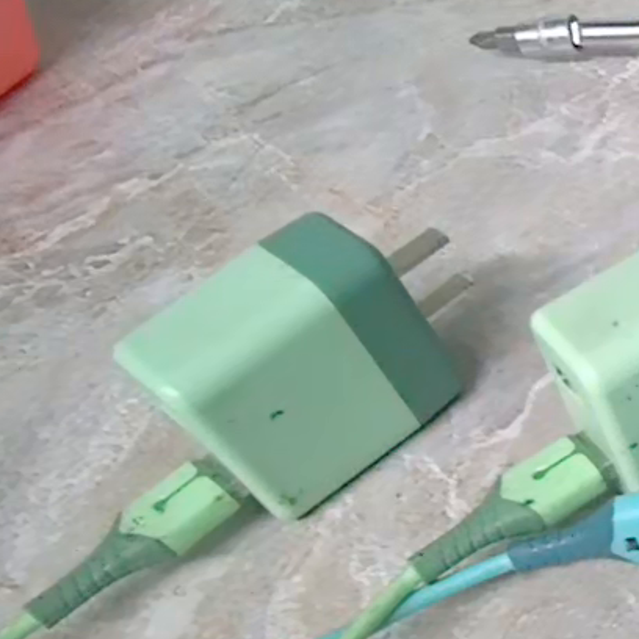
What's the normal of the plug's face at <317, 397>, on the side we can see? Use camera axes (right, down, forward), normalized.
x=0.44, y=0.37, z=-0.81

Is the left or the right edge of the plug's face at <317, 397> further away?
right

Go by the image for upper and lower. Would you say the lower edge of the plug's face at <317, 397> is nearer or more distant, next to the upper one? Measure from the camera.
more distant

